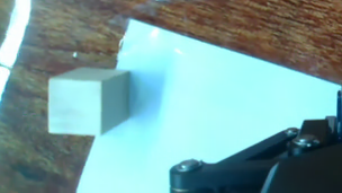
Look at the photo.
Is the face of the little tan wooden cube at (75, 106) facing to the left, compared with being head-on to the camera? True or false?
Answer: true
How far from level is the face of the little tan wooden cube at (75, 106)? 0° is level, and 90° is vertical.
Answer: 2°
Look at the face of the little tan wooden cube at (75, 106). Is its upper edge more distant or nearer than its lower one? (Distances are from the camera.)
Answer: nearer
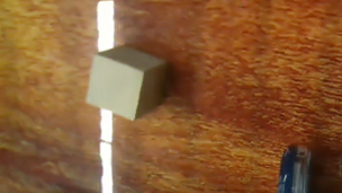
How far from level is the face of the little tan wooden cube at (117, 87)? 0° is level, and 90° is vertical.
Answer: 1°
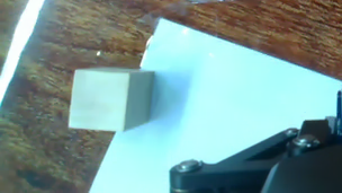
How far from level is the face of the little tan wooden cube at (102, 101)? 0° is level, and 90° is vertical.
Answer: 2°
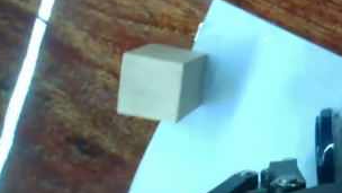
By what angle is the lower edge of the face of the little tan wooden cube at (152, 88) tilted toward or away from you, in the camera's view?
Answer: 16° away from me
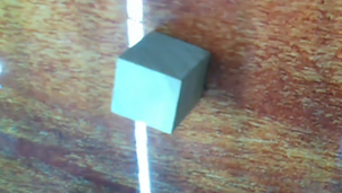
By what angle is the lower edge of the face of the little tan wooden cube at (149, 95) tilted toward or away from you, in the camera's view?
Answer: 31° away from me
